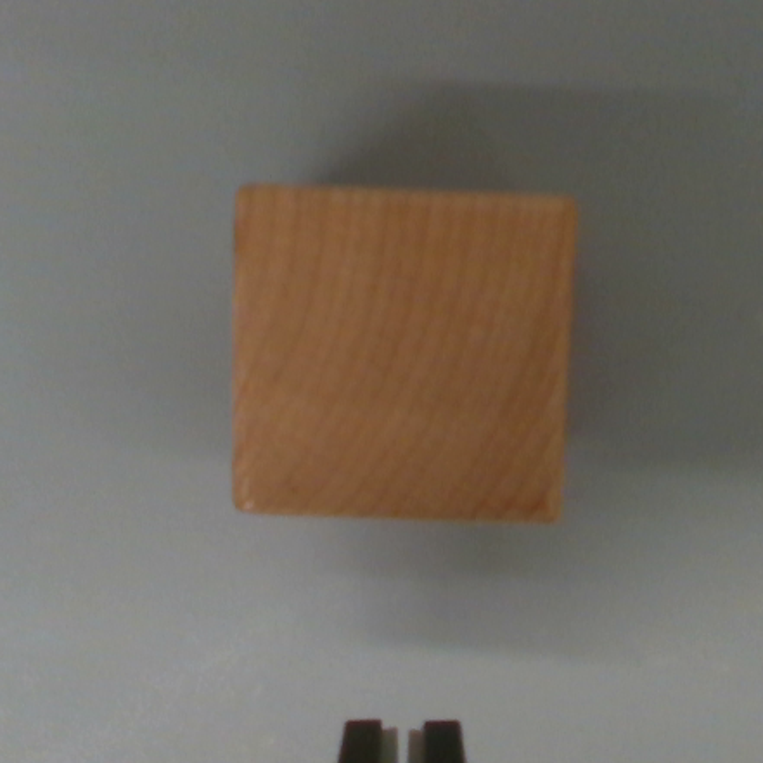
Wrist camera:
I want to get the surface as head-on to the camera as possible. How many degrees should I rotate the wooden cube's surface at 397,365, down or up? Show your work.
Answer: Normal (right, down, forward): (-0.04, 0.09, -1.00)
Result: Turn it up by 4°
